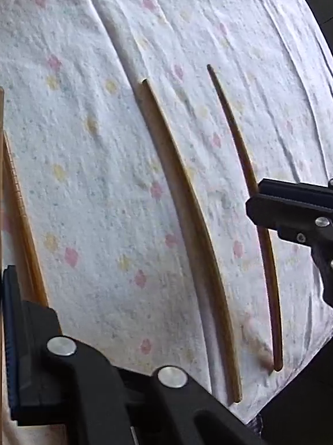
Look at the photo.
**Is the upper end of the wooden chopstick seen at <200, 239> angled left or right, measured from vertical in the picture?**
left

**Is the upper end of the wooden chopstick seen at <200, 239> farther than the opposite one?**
no

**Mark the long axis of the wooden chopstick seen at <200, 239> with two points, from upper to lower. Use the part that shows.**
<137, 82> and <236, 402>

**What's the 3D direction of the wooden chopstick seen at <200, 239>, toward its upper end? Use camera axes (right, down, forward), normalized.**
(-0.35, -0.91, -0.20)

